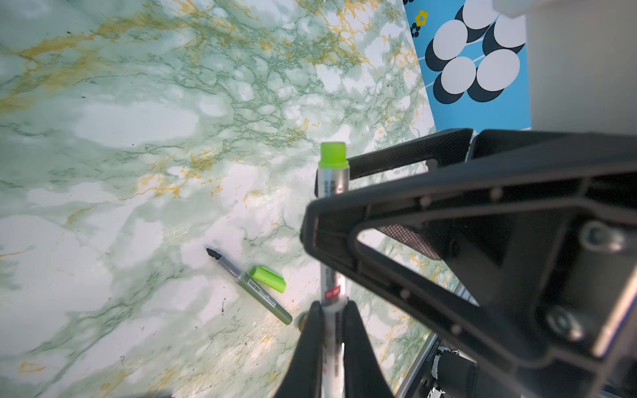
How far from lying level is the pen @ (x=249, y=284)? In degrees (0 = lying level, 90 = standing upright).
1 degree.
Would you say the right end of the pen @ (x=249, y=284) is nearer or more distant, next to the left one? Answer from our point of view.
More distant.
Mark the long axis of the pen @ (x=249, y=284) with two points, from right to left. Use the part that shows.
(x=291, y=322) and (x=207, y=247)
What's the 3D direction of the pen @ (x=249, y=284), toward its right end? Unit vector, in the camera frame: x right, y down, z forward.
x=0.61, y=0.72, z=0.34
